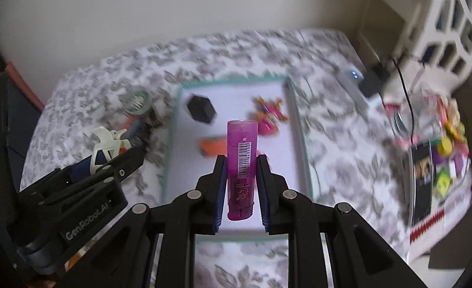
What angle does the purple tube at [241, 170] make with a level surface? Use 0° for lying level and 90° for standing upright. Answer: 41°
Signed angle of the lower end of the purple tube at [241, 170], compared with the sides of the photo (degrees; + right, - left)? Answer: -1
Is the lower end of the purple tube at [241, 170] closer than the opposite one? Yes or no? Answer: no
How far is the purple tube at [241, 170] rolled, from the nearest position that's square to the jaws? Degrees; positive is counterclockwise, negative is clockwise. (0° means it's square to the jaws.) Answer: 0
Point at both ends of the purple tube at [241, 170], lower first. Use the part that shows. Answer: [240, 220] and [241, 120]
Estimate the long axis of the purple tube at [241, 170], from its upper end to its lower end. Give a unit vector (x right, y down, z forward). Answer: x=0.00, y=0.95, z=0.30
